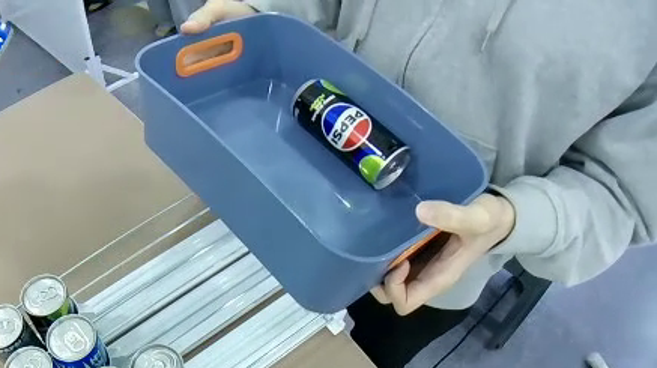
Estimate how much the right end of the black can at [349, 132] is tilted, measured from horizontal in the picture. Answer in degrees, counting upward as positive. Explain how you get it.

Ends: right [399, 175]; left [297, 91]
Result: -39

